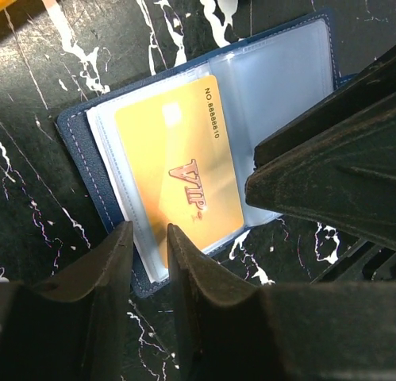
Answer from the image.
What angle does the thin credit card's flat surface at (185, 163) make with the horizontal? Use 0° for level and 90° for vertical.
3°
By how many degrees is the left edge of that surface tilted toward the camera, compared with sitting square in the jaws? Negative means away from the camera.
26
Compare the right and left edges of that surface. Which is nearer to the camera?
The left edge
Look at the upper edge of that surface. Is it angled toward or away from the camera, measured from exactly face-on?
Toward the camera
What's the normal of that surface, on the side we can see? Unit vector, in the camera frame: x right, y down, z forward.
(0.56, 0.25, -0.79)
